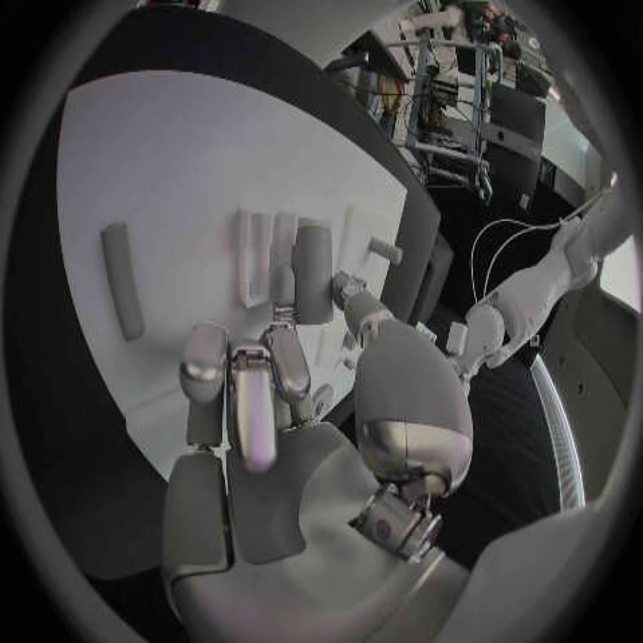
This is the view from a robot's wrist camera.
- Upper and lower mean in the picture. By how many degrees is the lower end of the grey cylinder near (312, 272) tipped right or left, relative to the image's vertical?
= left by 1 degree
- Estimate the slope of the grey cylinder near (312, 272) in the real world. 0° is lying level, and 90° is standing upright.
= 24 degrees
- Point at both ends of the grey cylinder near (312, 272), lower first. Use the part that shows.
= (312, 323) and (313, 220)
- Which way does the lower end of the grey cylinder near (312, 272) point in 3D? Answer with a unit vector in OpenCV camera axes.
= x=-0.01, y=1.00, z=0.09
